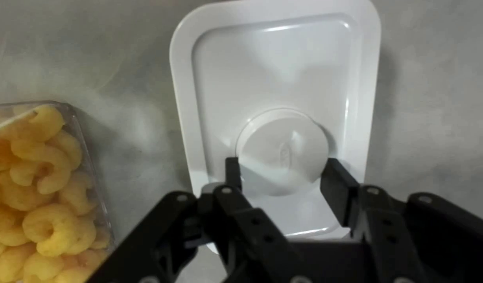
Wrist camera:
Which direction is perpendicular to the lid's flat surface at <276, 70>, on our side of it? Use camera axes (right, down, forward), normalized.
x=0.12, y=0.40, z=-0.91
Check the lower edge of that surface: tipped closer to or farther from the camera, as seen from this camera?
farther from the camera
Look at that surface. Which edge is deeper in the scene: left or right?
the right edge
